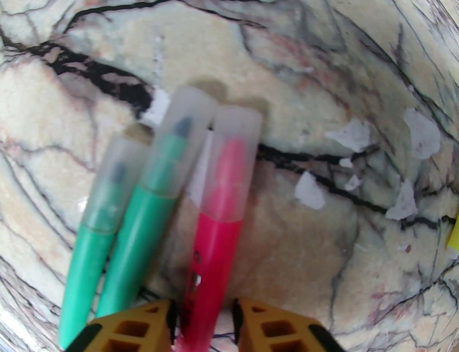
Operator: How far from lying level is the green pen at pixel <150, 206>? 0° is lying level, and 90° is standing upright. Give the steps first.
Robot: Ends: upper <200, 90>; lower <109, 322>
Axis, lower to upper (right, down, forward): x=0.38, y=-0.92, z=0.06
Up: x=0.04, y=0.13, z=-0.99
Result: 10°
